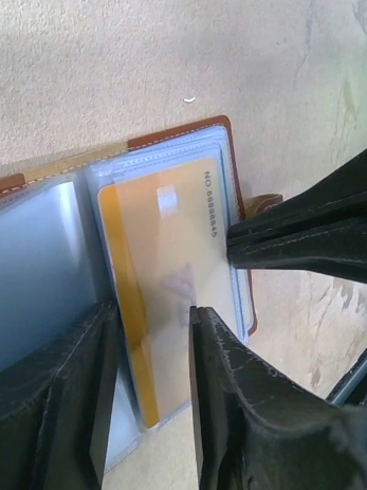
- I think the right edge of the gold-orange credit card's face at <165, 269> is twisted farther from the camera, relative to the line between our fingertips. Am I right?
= Yes.
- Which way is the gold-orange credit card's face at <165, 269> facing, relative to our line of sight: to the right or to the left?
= Right.
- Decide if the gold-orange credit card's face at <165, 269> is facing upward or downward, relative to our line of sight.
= Down.
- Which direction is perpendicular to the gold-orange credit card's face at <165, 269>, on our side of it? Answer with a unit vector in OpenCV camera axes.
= (0.72, 0.10, -0.69)
